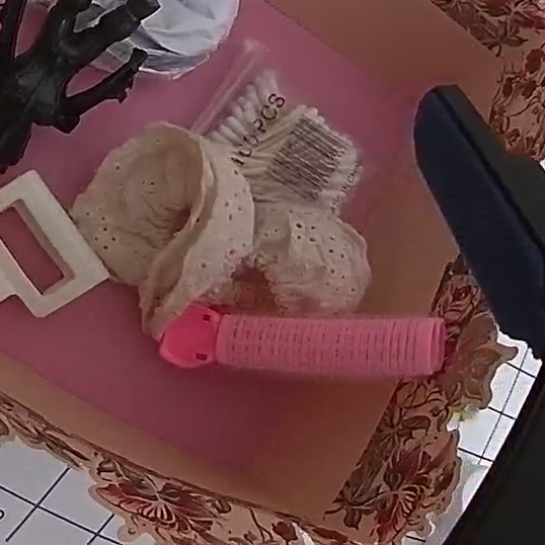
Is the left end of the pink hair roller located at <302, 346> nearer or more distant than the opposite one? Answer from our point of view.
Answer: More distant
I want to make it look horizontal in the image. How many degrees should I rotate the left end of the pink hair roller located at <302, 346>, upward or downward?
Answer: Turn it 4 degrees down
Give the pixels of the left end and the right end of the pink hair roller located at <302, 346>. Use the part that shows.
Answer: <161, 330> and <444, 349>
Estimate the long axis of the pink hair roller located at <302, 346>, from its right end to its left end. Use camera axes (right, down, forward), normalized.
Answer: [-0.88, -0.04, 0.47]
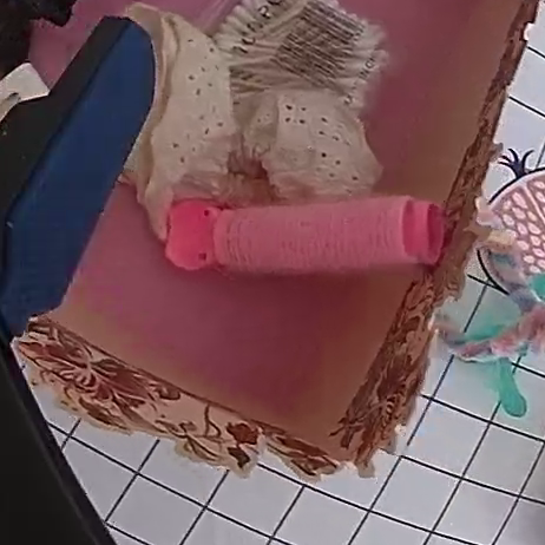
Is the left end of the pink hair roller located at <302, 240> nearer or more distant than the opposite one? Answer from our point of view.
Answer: More distant
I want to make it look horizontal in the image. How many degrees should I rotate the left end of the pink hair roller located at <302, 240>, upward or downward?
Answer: Turn it 1 degree up
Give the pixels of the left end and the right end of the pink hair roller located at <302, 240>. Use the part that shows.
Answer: <159, 236> and <445, 232>
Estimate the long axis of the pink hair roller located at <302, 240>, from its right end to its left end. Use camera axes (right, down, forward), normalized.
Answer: [-0.69, -0.02, 0.72]
